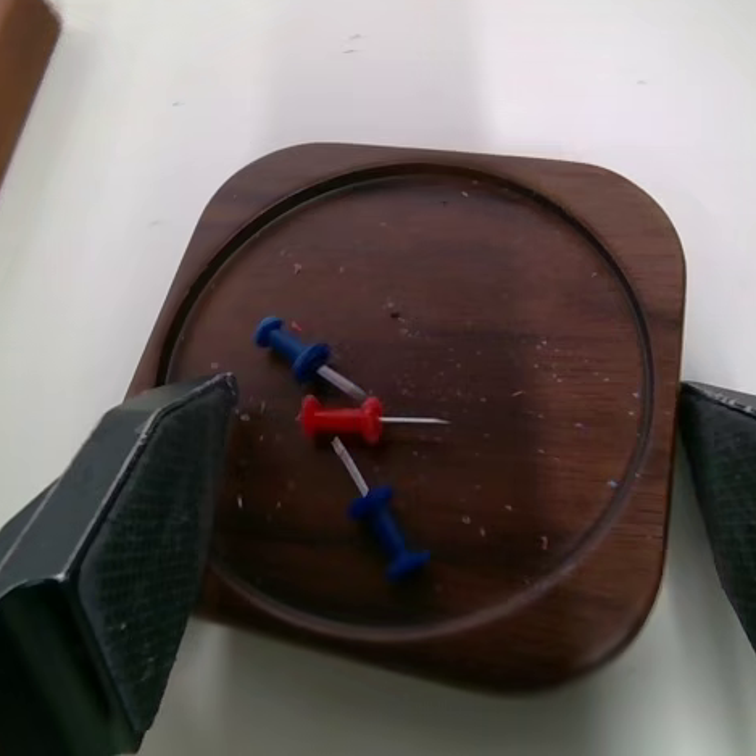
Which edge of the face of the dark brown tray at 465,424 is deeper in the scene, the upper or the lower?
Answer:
Upper
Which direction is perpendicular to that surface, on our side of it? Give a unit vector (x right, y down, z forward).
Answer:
(-0.20, -0.42, -0.88)
